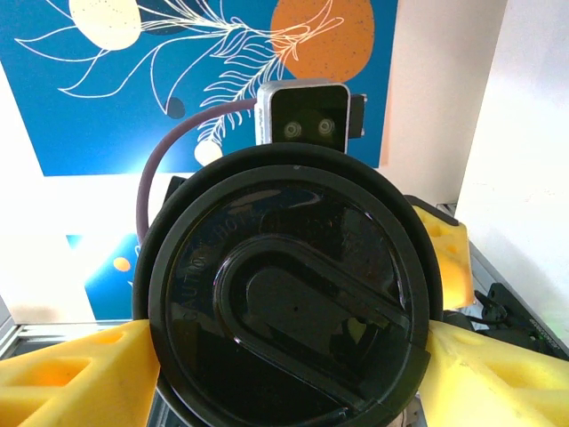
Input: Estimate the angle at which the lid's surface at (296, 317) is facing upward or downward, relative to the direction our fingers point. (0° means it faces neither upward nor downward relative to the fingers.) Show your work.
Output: Normal (right, down, forward): x=-0.08, y=-0.05, z=-1.00
Fingers: x=0.01, y=-0.45, z=0.89
Result: 29° up
